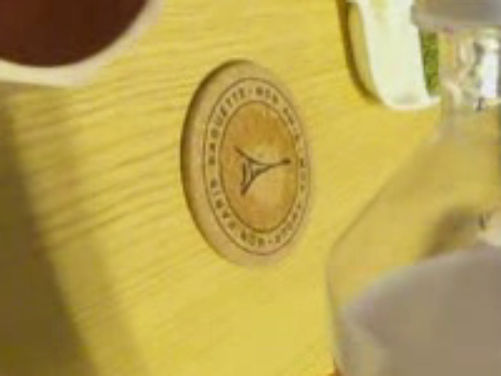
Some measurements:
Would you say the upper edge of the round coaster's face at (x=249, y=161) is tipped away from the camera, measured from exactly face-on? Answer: yes
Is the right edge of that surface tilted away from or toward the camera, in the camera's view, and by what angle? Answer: away by 49 deg
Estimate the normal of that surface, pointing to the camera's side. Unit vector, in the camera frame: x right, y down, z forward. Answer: (0.75, -0.11, -0.65)
